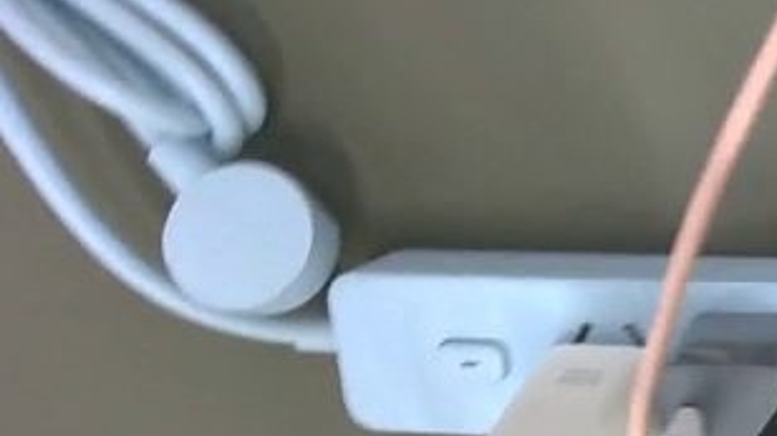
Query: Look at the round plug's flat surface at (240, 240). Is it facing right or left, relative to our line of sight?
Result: Left
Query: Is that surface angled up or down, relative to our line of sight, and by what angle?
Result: Up by 6°
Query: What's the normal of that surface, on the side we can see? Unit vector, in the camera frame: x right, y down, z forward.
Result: [-0.33, -0.11, -0.94]
